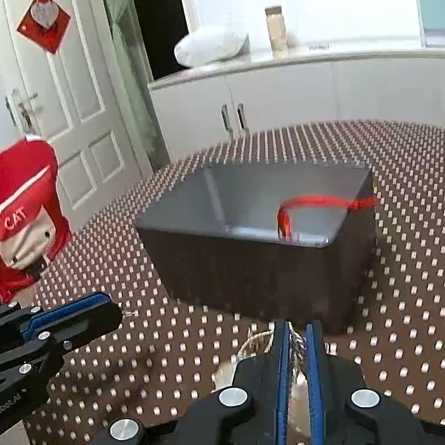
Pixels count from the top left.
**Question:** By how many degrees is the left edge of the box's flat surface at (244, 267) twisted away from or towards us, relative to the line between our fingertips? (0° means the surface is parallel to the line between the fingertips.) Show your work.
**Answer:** Normal (right, down, forward): [-0.52, 0.55, -0.66]
Line between the fingertips: [0.98, 0.00, -0.20]
Result: Away from us by 22 degrees.

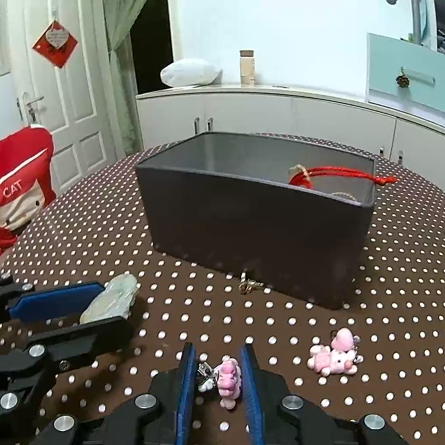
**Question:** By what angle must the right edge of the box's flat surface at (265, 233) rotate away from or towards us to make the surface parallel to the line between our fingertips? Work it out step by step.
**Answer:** Normal (right, down, forward): [-0.48, 0.47, -0.74]
Line between the fingertips: [1.00, 0.01, 0.02]
Result: Turn it away from us by 29 degrees.

